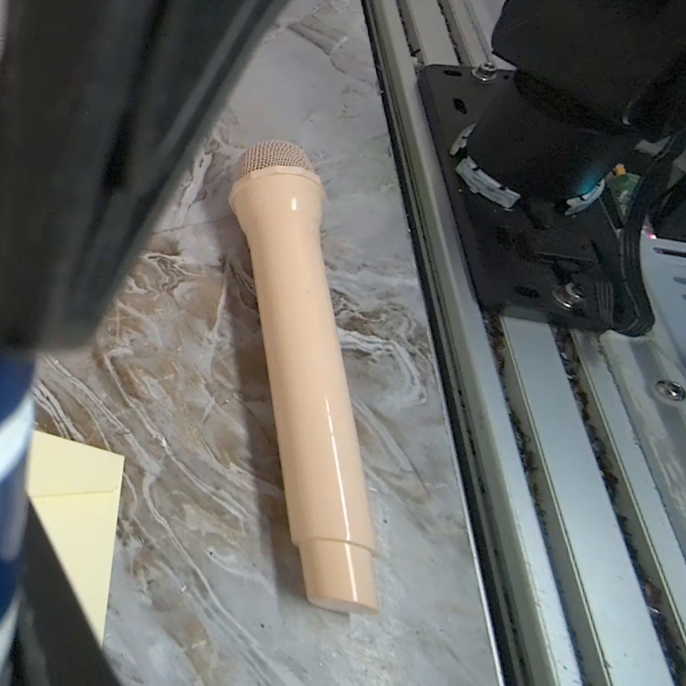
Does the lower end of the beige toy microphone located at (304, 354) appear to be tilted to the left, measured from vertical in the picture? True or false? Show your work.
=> Ends: lower (340, 610); upper (273, 140)
Result: false
